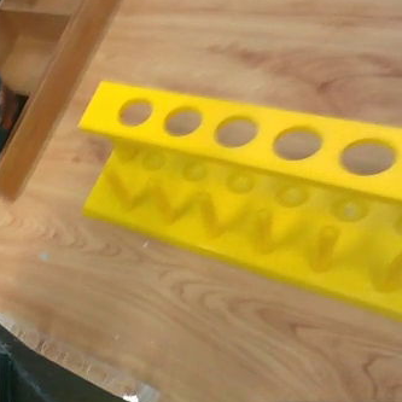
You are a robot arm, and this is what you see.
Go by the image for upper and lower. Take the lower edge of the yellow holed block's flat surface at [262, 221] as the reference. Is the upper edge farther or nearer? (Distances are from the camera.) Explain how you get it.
Normal (right, down, forward): [-0.09, -0.38, -0.92]
Result: farther

